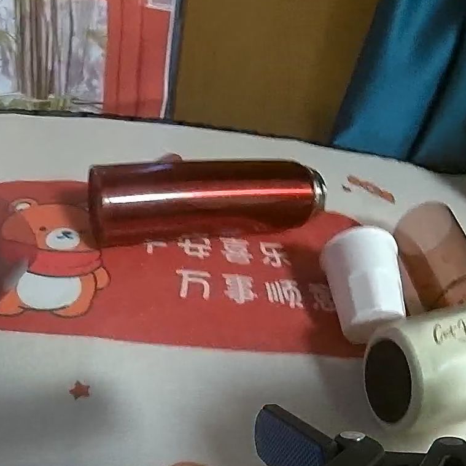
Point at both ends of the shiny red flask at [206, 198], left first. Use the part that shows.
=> [87, 209] and [325, 191]
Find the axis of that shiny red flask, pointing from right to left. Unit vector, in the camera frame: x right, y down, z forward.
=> [-0.90, 0.10, -0.43]
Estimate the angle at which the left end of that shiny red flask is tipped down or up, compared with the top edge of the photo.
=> down by 5°
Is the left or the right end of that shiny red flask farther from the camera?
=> right
